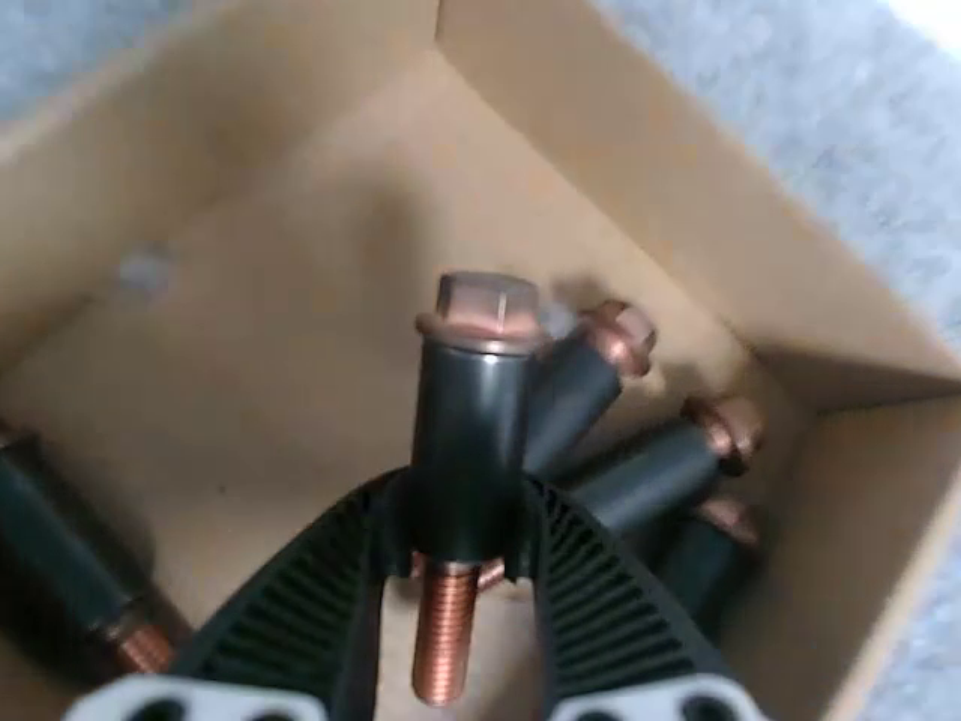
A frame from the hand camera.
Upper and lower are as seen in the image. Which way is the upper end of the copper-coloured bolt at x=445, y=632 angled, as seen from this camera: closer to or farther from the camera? Closer to the camera.
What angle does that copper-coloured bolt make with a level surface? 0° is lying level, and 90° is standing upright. 24°.
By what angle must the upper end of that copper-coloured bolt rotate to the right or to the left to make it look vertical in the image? Turn it 8° to the left.
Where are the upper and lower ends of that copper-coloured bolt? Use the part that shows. x=454, y=564 and x=435, y=705
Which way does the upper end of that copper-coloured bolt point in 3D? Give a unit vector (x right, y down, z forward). [0.13, -0.98, -0.13]
